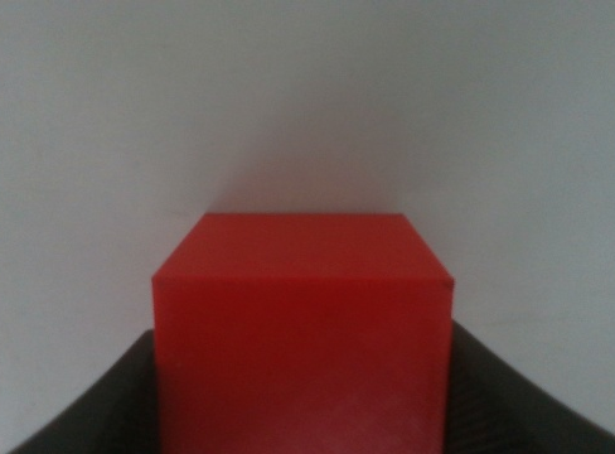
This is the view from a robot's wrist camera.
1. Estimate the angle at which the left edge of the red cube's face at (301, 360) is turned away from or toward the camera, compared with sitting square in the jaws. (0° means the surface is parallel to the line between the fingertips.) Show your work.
Normal (right, down, forward): x=0.04, y=0.15, z=-0.99
Line between the fingertips: x=1.00, y=-0.04, z=0.03
Result: 0 deg
